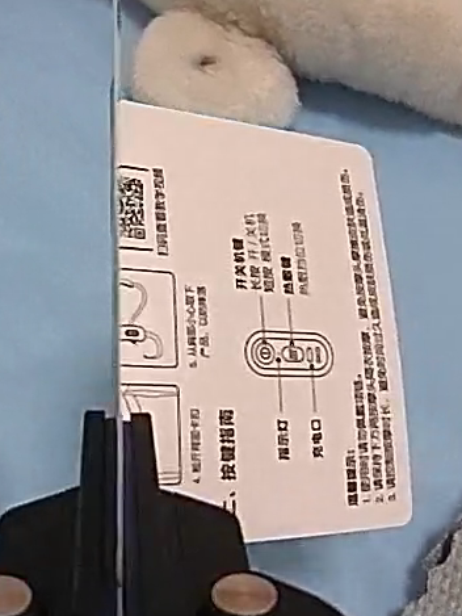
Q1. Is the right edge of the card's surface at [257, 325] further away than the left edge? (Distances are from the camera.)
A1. yep

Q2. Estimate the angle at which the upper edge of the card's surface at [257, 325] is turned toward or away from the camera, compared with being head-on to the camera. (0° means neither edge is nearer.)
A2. away by 18 deg

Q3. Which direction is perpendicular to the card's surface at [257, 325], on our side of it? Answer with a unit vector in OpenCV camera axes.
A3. (0.48, -0.29, -0.83)

